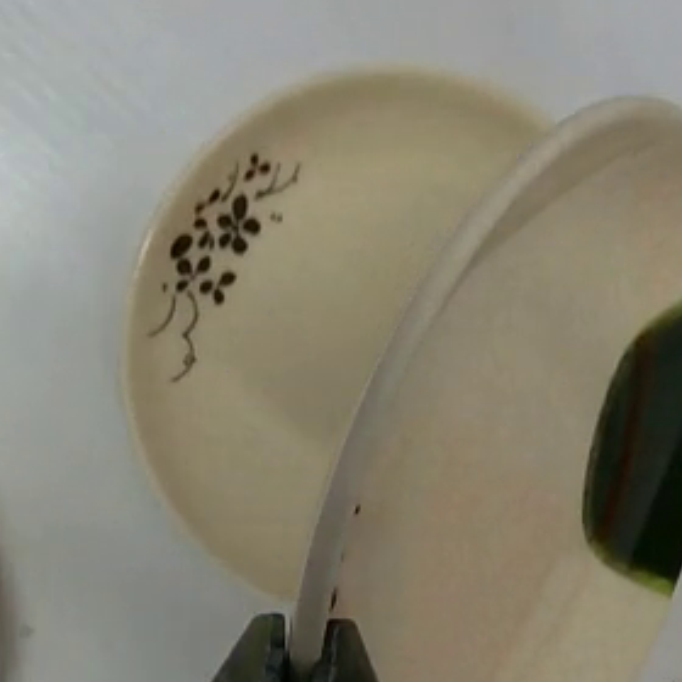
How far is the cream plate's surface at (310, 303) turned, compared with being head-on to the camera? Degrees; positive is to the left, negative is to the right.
-17
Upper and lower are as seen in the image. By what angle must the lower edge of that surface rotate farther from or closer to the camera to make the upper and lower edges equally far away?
Turn it closer to the camera by 1 degree
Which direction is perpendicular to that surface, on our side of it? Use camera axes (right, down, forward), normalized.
(0.32, 0.05, -0.95)
